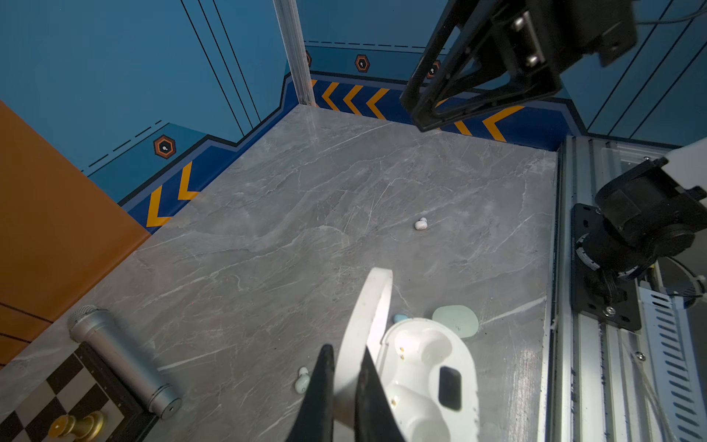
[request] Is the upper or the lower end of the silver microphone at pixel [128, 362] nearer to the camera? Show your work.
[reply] Ends: upper [77, 308]; lower [175, 412]
Axis, lower to upper (right, down, forward): [-0.88, -0.37, 0.31]
Result: Lower
